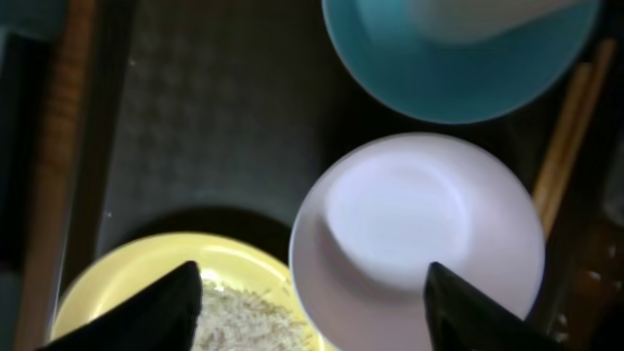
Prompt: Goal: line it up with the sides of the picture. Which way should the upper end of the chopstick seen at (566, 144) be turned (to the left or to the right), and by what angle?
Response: Turn it left by 19°.

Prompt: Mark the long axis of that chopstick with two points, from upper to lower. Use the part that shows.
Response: (602, 39) and (536, 236)

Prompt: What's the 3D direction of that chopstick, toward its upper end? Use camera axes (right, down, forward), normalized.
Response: (0.24, -0.96, -0.10)

